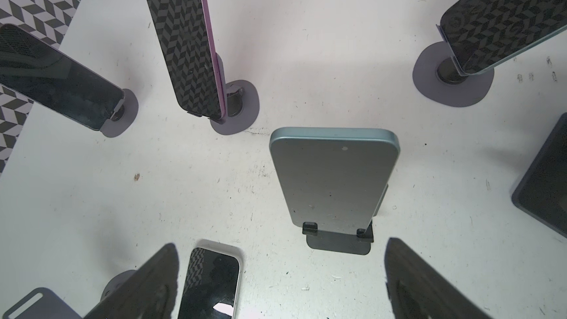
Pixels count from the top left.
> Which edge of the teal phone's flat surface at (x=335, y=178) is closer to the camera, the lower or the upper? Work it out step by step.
Normal (right, down, forward): (-0.13, 0.84, -0.52)
Result: upper
